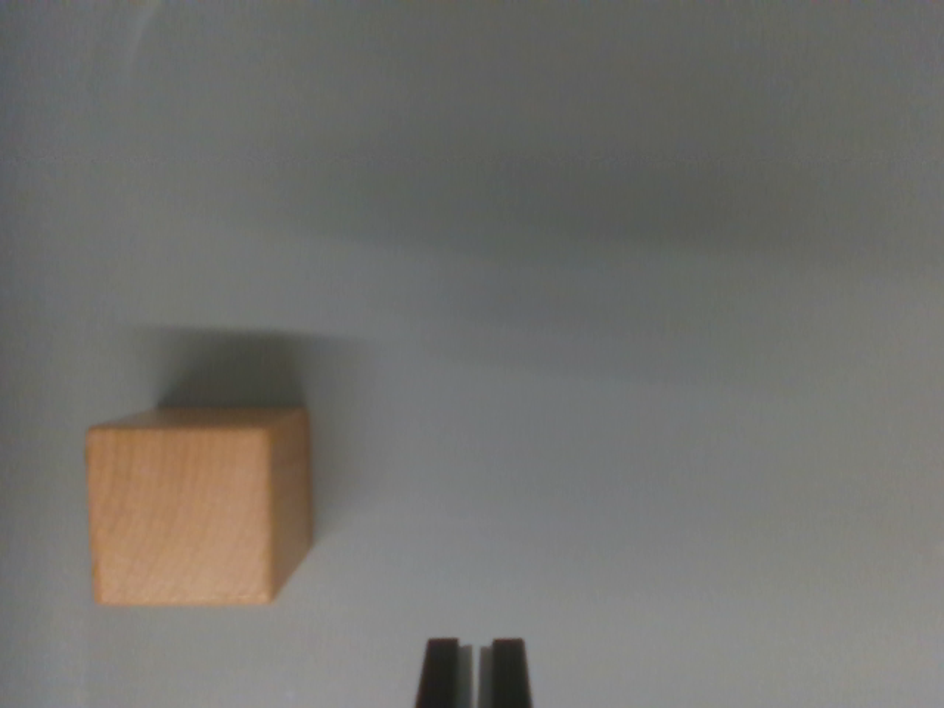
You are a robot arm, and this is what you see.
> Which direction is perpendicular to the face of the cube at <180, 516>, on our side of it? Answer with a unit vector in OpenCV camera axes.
[-0.03, 0.05, -1.00]
